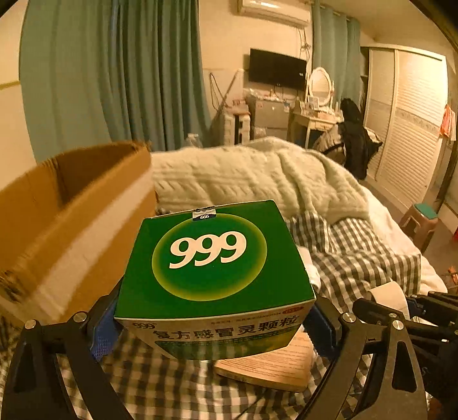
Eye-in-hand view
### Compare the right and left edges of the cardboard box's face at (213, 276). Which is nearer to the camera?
the right edge

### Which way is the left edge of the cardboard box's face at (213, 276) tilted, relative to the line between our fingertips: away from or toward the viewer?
away from the viewer

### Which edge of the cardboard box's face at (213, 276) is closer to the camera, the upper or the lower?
the lower edge

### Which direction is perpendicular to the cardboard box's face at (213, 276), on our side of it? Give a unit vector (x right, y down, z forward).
(-0.08, -0.79, -0.61)

